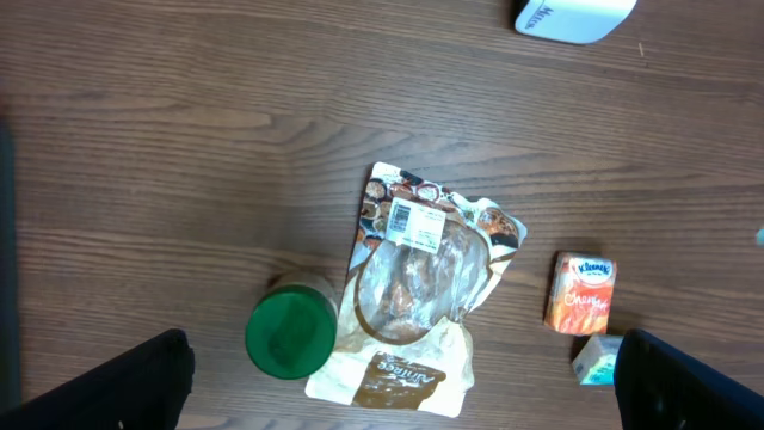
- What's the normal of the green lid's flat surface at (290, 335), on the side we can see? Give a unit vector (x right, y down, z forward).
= [0.10, 0.03, -0.99]
